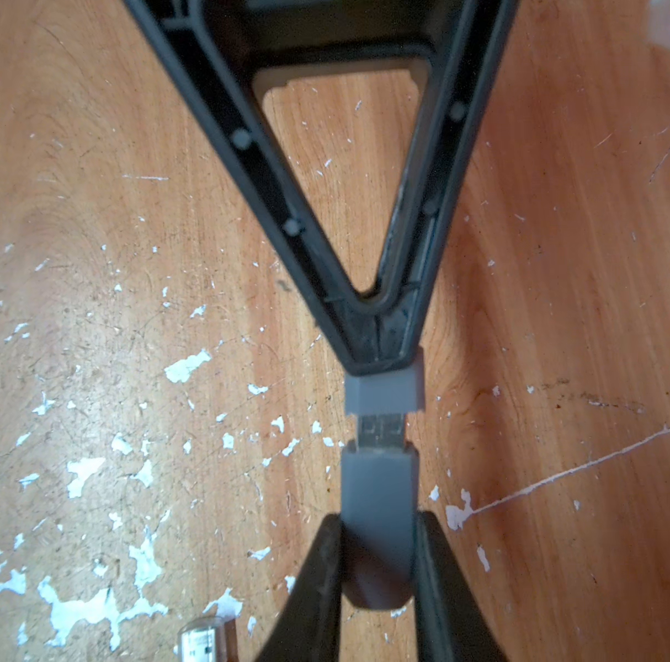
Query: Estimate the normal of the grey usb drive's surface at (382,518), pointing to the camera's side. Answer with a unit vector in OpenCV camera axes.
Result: (-0.05, 0.03, -1.00)
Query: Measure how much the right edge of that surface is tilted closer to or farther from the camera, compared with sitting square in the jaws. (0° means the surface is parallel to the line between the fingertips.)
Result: Farther by 4°
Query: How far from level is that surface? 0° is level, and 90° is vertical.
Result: 15°
